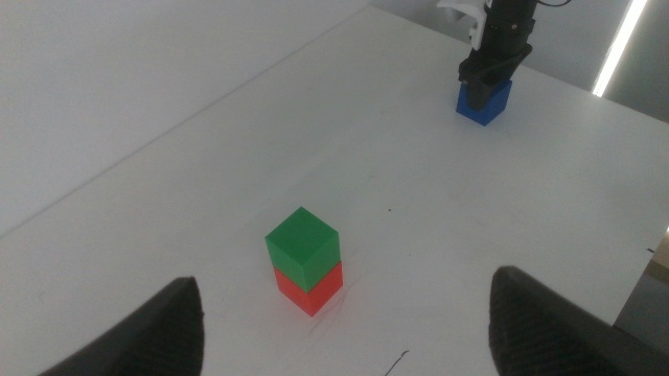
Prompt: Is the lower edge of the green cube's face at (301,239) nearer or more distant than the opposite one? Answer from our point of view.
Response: nearer

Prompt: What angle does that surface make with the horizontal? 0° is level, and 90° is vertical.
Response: 6°

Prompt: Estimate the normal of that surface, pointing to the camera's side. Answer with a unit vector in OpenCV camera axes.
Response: [-0.04, -0.61, -0.79]

